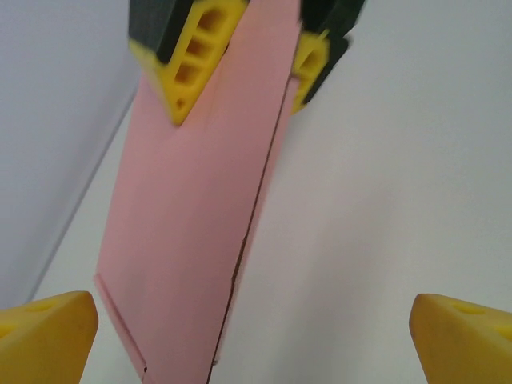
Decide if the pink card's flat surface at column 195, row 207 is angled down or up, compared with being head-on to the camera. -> up
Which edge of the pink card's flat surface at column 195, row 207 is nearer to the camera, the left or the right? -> right
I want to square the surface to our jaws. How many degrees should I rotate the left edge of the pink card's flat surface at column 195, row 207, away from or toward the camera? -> turn it toward the camera by 46 degrees
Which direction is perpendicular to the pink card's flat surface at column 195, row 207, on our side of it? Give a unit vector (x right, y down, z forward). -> (-0.73, -0.15, -0.67)
